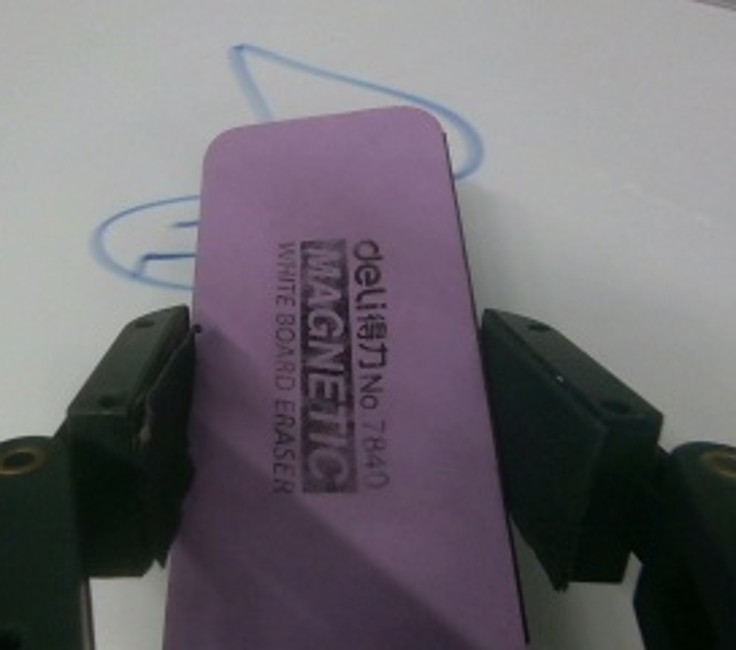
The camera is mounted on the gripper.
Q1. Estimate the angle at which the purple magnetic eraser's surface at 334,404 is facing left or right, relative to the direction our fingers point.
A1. 13 degrees left

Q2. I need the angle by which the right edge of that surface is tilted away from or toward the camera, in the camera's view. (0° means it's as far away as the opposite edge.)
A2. 4 degrees toward

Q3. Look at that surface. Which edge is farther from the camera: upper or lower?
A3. upper

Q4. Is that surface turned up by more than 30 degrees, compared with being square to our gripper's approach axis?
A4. yes

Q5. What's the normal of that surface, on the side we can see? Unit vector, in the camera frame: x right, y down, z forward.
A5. (-0.02, -0.40, -0.92)

